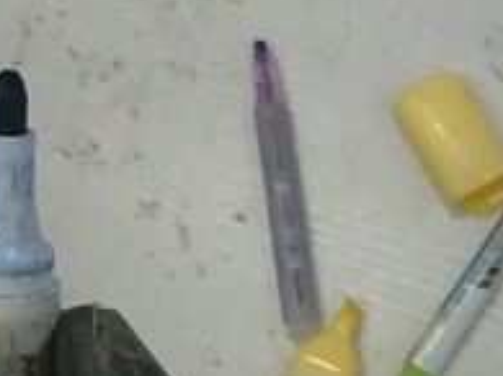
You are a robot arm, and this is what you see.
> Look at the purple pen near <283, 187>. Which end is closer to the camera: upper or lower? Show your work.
Ends: lower <305, 338>; upper <261, 39>
Axis, upper to lower (right, down, forward): (0.13, 0.95, -0.27)
Result: the lower end
